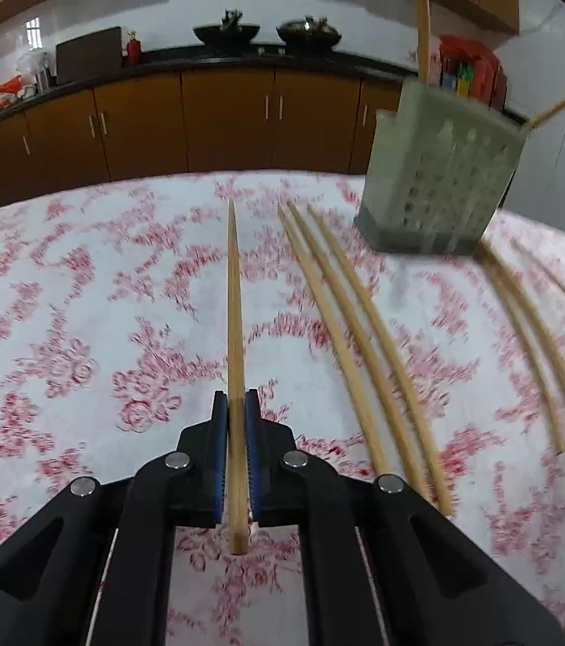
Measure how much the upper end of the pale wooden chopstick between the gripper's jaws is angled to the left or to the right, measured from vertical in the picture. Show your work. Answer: Ends: upper (233, 199); lower (239, 554)
Result: To the left by 1°
